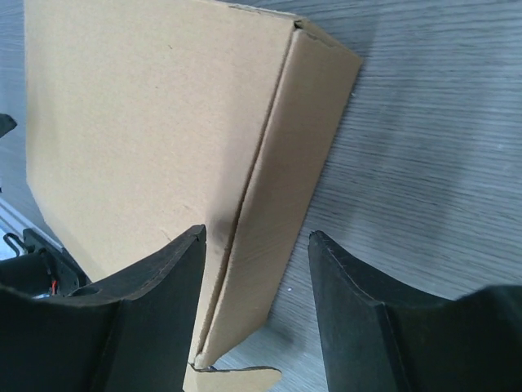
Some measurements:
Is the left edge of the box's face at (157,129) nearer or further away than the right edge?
Further away.
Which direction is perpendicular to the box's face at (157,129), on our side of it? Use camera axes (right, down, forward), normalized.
(-0.60, 0.13, -0.79)
